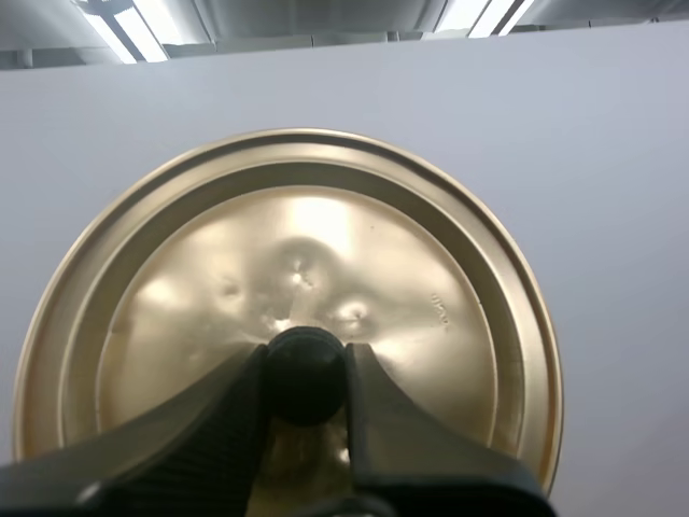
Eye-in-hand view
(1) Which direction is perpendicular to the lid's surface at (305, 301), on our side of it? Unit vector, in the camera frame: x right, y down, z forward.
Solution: [0.02, -0.21, -0.98]
